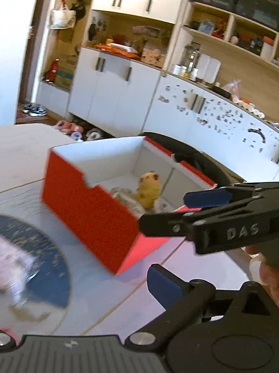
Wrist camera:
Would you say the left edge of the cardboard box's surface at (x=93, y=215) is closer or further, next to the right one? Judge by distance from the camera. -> further
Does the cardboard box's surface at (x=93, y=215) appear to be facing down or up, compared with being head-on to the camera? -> down
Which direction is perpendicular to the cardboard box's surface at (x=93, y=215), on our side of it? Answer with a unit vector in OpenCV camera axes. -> [-0.57, 0.19, -0.80]
